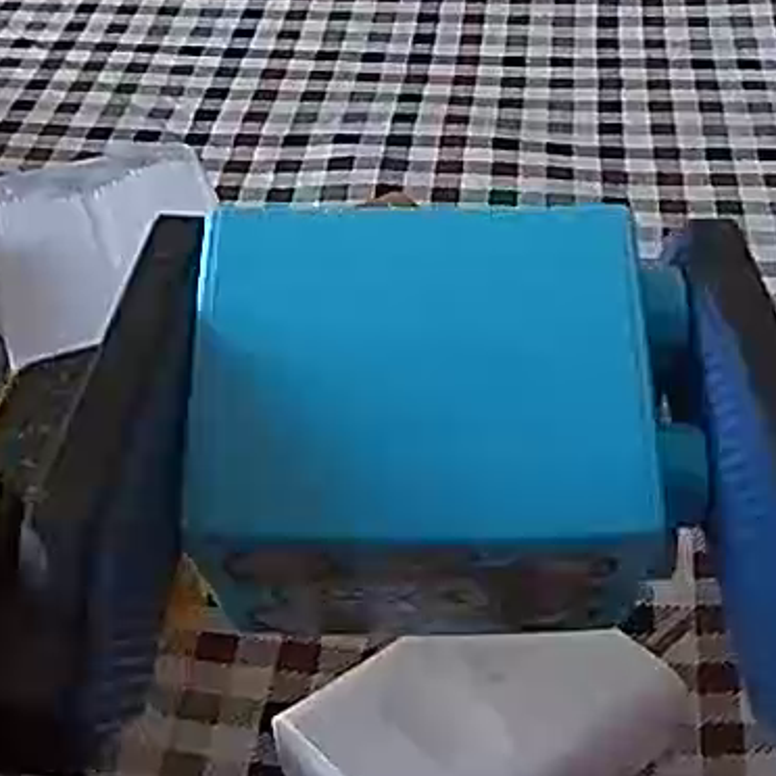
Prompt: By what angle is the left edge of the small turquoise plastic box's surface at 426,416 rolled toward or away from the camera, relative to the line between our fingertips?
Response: 0 degrees.

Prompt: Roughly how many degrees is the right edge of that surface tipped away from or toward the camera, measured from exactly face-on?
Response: Toward by 1 degree.

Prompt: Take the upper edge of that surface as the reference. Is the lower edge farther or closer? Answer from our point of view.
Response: Closer.

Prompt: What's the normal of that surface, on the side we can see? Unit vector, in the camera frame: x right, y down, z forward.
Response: (-0.03, -0.43, -0.90)

